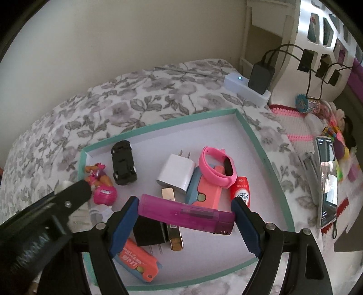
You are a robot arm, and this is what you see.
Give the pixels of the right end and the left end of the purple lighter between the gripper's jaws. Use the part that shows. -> (x=233, y=225) and (x=139, y=202)
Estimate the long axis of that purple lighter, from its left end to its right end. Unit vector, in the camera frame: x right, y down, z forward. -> (0.96, 0.16, -0.23)
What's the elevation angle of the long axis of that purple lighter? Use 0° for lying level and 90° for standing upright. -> 3°
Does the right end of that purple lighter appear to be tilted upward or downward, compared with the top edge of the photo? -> Down
